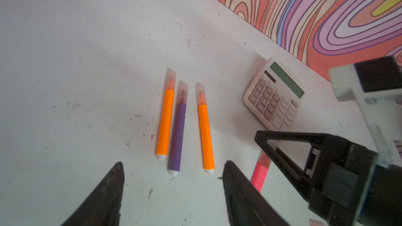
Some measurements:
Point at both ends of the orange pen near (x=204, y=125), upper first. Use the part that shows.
(x=199, y=83) and (x=210, y=173)
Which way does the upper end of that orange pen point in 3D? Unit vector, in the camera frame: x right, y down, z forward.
(-0.10, -0.94, 0.31)
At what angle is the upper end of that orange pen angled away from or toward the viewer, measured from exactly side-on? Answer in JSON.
{"direction": "away", "degrees": 15}
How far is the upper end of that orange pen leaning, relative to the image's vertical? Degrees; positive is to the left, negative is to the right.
7
